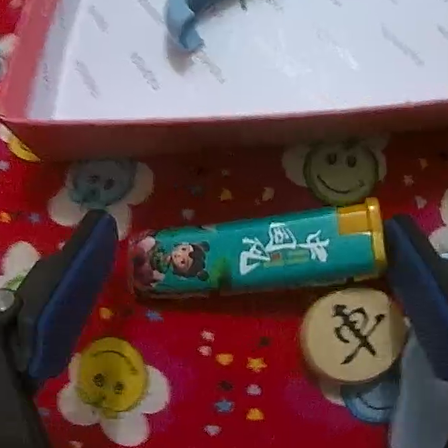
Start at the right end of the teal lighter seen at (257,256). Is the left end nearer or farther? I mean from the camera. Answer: farther
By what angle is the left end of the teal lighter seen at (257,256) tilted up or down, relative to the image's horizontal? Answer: 7 deg down
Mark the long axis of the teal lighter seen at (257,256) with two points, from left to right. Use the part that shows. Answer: (130,266) and (384,235)
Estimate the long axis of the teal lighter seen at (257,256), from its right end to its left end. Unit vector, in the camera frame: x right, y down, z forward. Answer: (-0.97, 0.12, 0.21)
